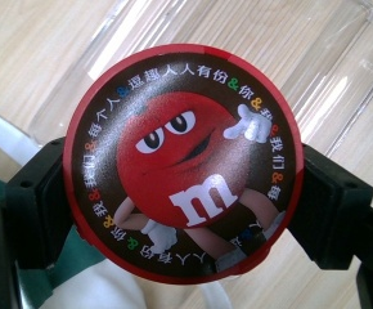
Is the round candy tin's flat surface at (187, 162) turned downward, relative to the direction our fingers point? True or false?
false
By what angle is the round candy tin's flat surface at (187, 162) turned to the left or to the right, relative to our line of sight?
6° to the right
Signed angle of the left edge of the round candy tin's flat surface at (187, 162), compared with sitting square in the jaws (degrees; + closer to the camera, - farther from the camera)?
0
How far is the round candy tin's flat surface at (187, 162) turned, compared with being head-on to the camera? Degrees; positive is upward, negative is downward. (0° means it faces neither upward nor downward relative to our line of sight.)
-6
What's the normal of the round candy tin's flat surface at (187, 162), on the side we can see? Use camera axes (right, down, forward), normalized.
x=0.10, y=0.07, z=-0.99
